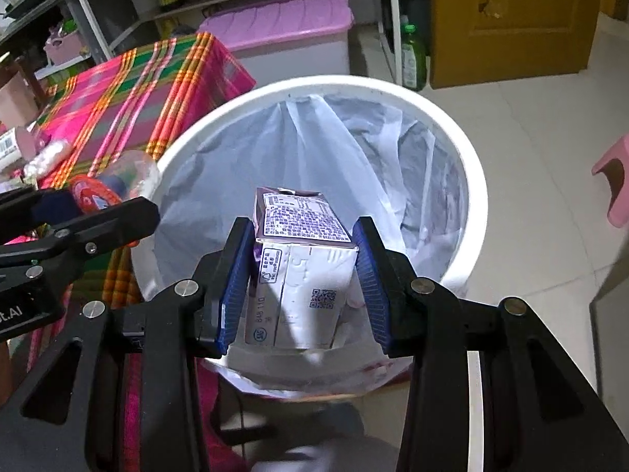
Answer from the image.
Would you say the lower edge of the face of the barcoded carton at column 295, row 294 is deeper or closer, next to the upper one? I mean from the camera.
deeper
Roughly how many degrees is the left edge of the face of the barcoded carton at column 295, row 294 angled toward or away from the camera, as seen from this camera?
6° toward
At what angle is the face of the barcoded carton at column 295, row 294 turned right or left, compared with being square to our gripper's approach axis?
5° right
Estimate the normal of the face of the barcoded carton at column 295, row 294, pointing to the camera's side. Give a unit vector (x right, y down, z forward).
[0.14, 0.40, -0.91]
